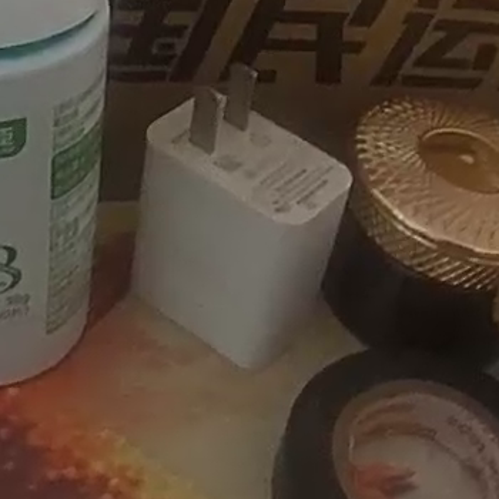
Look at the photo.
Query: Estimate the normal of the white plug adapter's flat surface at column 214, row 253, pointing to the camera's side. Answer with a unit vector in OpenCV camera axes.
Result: x=-0.56, y=0.48, z=-0.67
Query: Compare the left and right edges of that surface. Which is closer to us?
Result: Right.
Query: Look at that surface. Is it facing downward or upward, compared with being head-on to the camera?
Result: Down.
